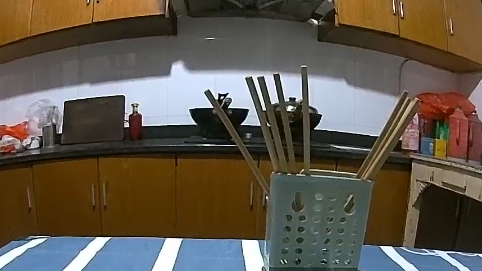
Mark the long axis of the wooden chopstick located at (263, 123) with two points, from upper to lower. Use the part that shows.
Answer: (248, 76) and (277, 172)
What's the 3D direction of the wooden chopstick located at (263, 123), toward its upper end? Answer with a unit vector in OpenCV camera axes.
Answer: (-0.29, -0.89, -0.36)
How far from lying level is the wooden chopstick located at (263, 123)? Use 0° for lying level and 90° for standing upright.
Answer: 61°.
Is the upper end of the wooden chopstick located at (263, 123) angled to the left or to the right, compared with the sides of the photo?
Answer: To the left.
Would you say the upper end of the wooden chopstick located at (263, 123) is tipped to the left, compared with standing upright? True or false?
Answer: True.
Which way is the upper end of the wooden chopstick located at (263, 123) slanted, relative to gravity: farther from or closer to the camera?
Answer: Closer to the camera.
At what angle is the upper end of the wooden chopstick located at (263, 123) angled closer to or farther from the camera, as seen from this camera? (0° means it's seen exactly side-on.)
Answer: Closer to the camera by 21°.
